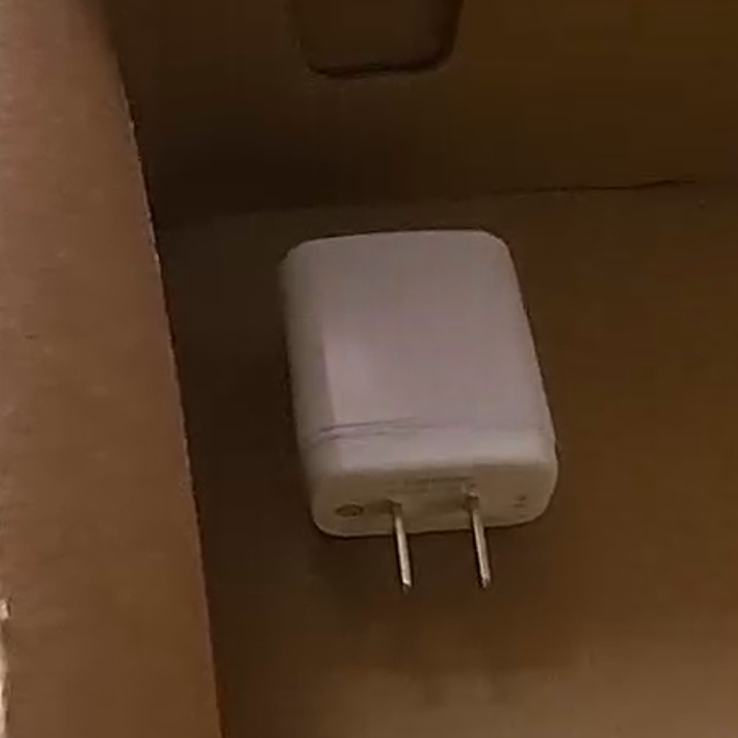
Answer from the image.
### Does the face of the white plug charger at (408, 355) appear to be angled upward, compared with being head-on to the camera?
yes

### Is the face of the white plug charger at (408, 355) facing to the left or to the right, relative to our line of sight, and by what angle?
4° to the right

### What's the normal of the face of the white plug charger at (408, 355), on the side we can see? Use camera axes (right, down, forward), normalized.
x=0.02, y=-0.54, z=-0.84

